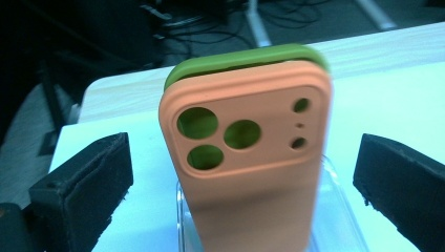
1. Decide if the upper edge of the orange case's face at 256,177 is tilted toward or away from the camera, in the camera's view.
toward the camera
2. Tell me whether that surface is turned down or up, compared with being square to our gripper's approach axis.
down
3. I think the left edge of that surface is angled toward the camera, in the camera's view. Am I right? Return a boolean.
true
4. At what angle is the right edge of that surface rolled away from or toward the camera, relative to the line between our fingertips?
away from the camera by 8°
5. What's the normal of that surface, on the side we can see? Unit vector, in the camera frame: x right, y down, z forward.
x=0.14, y=0.54, z=-0.83
